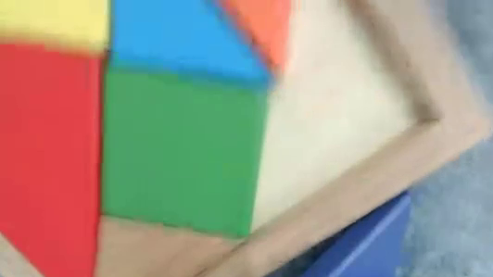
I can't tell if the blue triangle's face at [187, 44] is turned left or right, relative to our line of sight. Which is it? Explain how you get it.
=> Normal (right, down, forward): x=-0.11, y=0.22, z=-0.97
Result: Left.
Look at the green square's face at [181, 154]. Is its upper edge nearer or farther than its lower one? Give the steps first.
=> Normal (right, down, forward): x=-0.14, y=0.18, z=-0.97
Result: Nearer.
